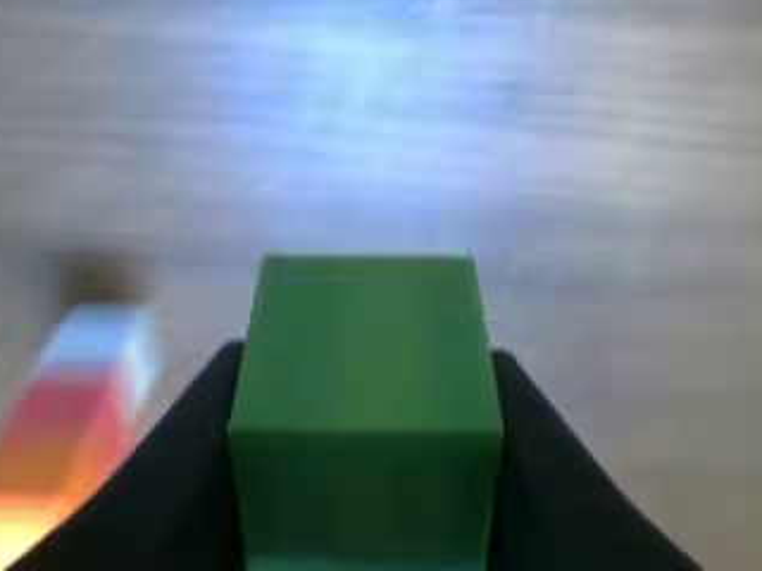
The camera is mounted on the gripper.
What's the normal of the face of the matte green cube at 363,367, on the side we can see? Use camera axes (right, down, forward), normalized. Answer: [0.01, -0.69, -0.72]
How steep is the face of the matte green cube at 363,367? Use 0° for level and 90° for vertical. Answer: 82°
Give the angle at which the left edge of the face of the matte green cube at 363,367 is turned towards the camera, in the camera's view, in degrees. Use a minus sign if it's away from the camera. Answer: -1
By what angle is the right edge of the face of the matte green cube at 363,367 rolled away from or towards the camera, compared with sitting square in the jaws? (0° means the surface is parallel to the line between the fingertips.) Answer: 2° away
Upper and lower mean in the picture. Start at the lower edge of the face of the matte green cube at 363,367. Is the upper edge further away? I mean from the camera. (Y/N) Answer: Y
